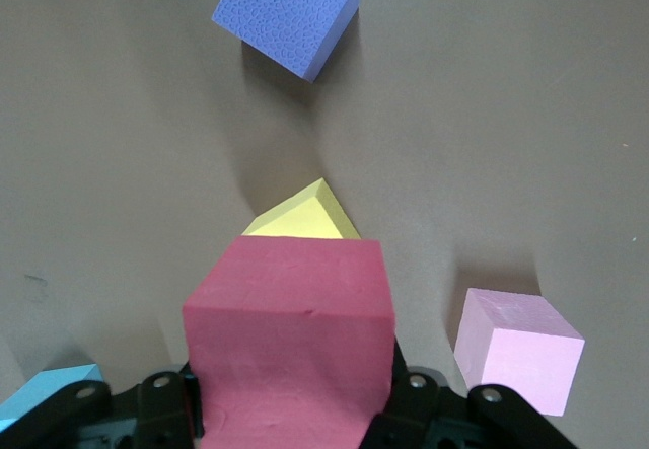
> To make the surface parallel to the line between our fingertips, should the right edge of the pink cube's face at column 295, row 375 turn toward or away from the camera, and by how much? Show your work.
Normal (right, down, forward): (-0.10, 0.30, -0.95)
Line between the fingertips: (1.00, -0.02, -0.01)
Result: turn it away from the camera by 6°
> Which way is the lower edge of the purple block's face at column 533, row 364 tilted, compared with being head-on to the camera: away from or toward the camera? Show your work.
Normal (right, down, forward): (-0.08, 0.28, -0.96)
Result: away
